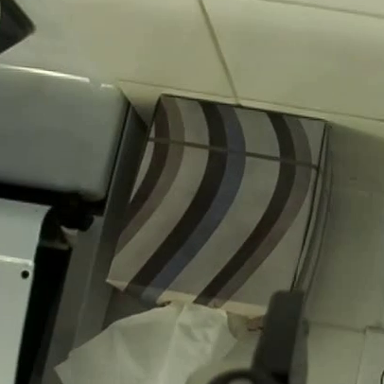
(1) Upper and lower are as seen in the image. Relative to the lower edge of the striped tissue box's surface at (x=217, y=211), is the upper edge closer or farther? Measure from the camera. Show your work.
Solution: Normal (right, down, forward): x=-0.27, y=-0.31, z=-0.91
Result: farther
